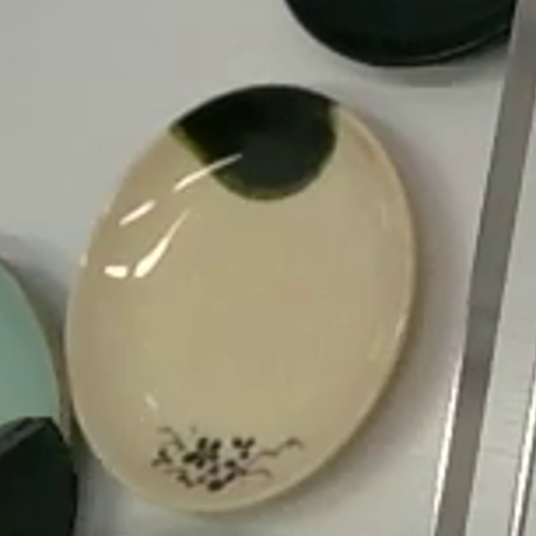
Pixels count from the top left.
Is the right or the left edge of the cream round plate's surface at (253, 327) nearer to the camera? Right.
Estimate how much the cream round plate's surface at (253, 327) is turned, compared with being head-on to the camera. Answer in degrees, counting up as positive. 16
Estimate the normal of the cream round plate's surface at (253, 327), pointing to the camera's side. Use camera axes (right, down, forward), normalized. x=-0.61, y=-0.25, z=-0.75
